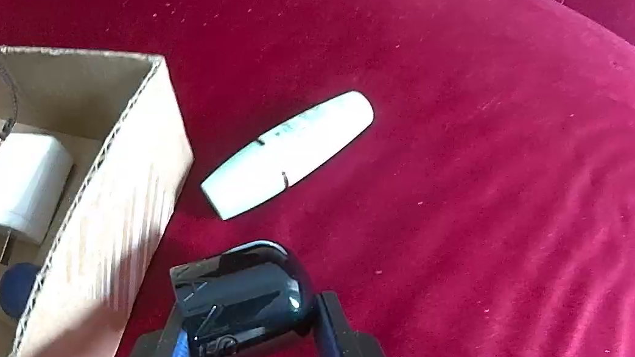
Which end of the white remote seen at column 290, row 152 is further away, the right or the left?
The right end.
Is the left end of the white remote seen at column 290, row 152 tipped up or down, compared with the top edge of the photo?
Down.
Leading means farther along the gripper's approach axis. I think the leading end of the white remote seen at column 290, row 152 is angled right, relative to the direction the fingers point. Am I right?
Yes.
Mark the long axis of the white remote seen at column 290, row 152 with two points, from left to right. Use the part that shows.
column 211, row 205 and column 369, row 101
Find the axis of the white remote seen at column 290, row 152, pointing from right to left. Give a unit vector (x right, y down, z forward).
x=-0.77, y=0.54, z=-0.34
